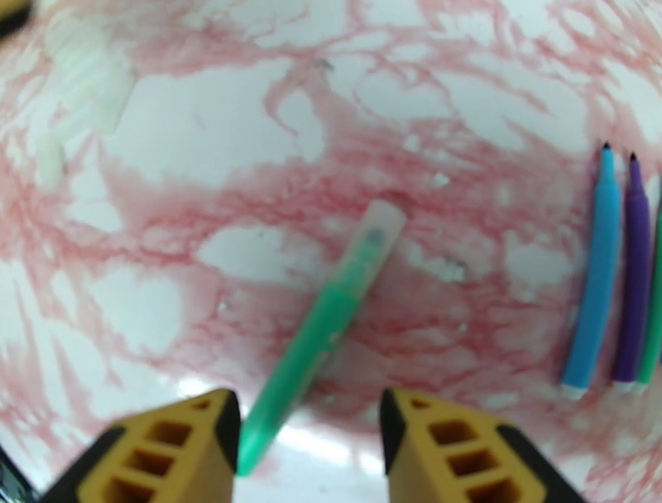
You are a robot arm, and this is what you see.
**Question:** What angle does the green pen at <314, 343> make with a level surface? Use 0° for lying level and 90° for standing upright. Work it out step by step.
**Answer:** Ends: upper <392, 204>; lower <230, 472>
Axis, lower to upper (right, down, forward): x=0.50, y=-0.86, z=0.14
Up: x=-0.08, y=-0.08, z=-0.99
Result: 6°

